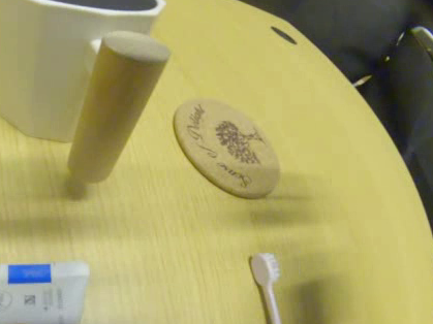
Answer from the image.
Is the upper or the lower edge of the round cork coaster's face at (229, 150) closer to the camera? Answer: lower
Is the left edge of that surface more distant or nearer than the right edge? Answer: nearer
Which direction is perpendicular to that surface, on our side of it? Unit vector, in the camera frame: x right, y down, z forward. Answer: (0.55, -0.55, -0.63)
